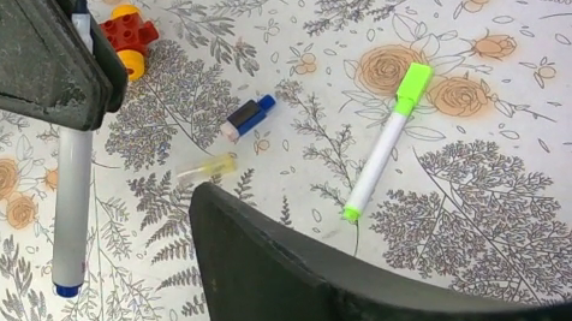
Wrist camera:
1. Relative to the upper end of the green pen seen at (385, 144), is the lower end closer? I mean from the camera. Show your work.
Ends: lower (348, 220); upper (424, 64)
Axis, upper to lower (right, down, forward): (-0.42, 0.87, -0.27)
Result: yes
